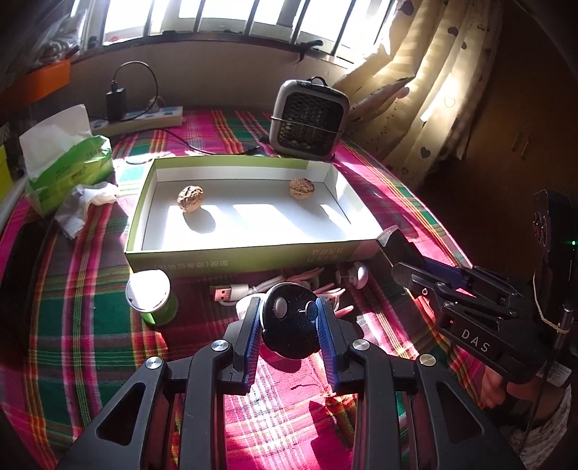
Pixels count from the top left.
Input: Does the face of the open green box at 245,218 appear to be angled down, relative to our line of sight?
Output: no
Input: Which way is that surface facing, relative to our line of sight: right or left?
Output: right
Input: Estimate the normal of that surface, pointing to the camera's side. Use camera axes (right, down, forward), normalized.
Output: [0.25, -0.67, -0.70]
